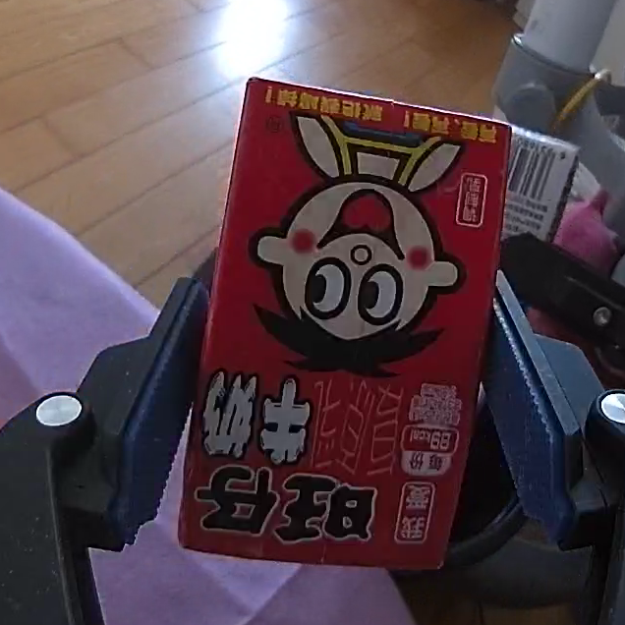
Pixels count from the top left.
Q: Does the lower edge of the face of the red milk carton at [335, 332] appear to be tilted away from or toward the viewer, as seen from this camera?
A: Away.
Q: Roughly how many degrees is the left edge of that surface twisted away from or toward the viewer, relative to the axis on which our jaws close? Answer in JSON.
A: {"direction": "toward", "degrees": 3}
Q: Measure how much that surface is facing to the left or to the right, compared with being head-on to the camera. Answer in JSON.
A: {"direction": "right", "degrees": 5}
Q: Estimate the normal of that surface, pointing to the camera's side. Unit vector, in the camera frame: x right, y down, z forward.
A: (0.04, 0.13, -0.99)
